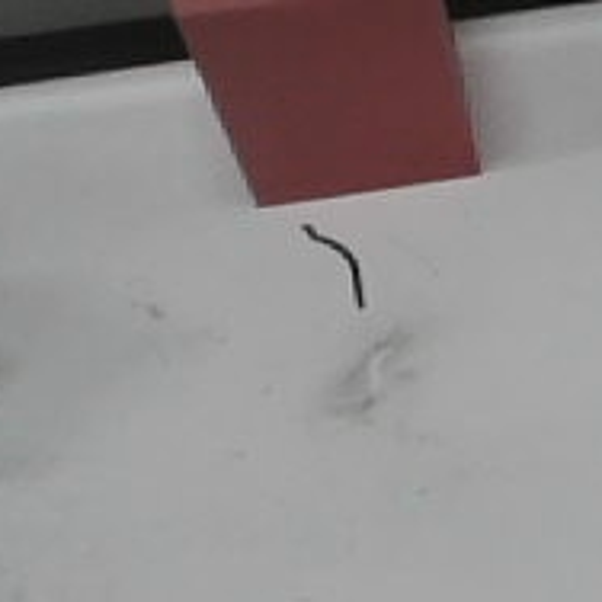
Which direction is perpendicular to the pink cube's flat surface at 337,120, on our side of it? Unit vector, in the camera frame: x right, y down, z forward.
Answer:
(0.07, 0.73, -0.68)
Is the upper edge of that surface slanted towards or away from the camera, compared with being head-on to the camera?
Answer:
Towards.
